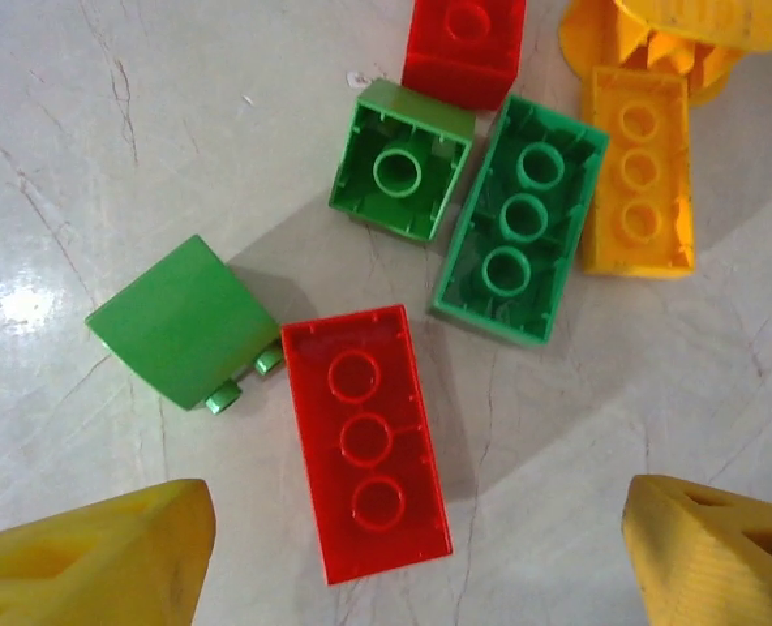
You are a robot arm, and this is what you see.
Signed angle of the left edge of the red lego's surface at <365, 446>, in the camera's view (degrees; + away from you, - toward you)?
-3
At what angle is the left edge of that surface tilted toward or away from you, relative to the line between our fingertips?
Toward me by 9°
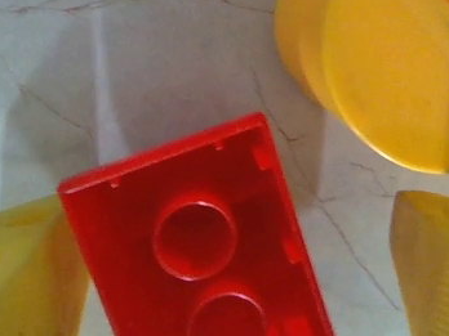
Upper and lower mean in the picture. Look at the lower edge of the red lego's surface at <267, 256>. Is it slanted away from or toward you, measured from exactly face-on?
Away from me
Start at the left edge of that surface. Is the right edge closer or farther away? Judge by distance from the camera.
Farther away
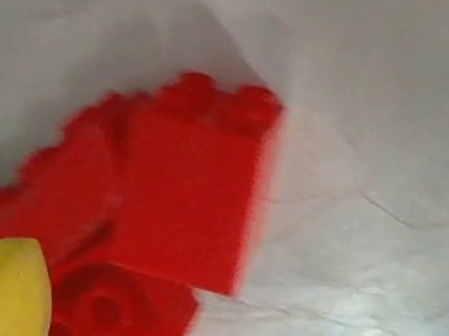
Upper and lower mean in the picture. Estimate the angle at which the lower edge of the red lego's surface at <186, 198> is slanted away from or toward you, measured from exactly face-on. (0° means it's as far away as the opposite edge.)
Away from me by 21°
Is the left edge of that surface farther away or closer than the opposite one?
Farther away
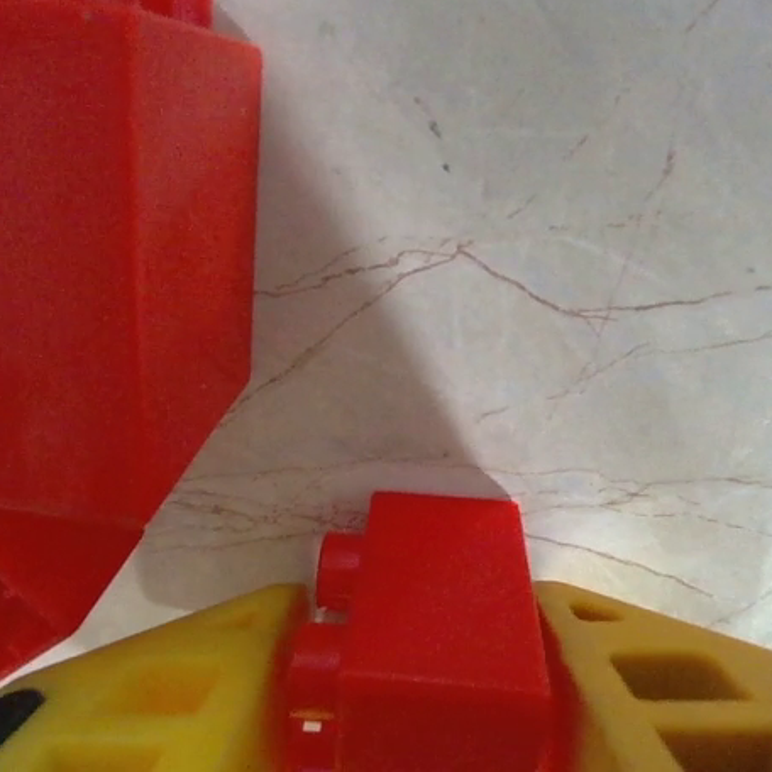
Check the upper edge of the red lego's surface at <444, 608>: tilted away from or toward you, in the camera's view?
Away from me
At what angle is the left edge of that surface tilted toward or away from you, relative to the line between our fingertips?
Toward me by 4°
